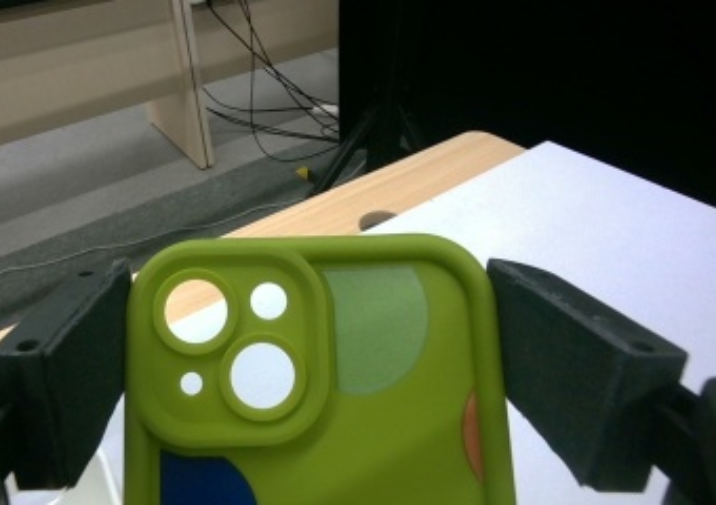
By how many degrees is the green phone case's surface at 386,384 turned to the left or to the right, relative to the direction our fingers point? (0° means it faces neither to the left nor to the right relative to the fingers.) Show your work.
Normal (right, down, forward): (0.19, -0.06, -0.98)
Fingers: (-0.18, -0.30, 0.94)
Result: 0°.

